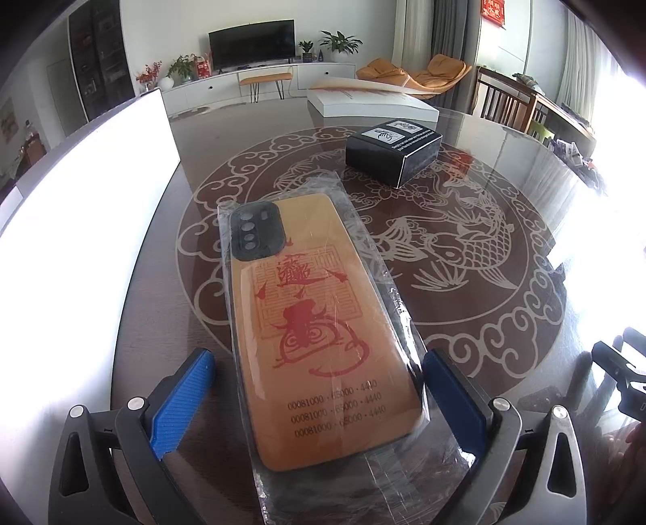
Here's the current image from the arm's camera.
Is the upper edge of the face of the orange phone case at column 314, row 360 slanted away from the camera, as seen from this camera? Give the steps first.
Normal (right, down, forward): x=0.01, y=-0.65, z=-0.76
Result: Yes.

